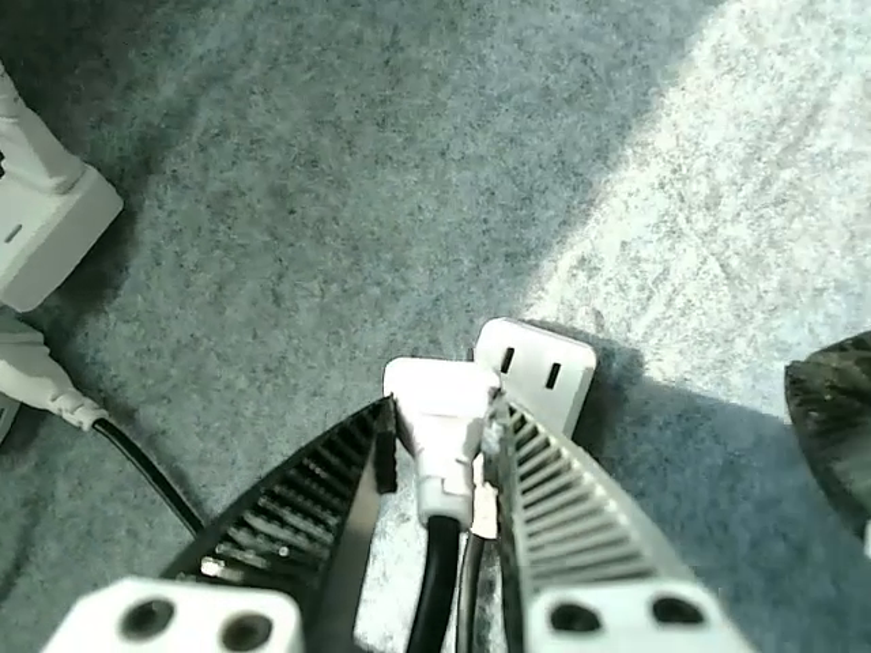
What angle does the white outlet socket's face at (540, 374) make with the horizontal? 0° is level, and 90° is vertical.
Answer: 10 degrees
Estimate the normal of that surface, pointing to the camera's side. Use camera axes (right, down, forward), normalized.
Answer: [-0.11, 0.03, -0.99]
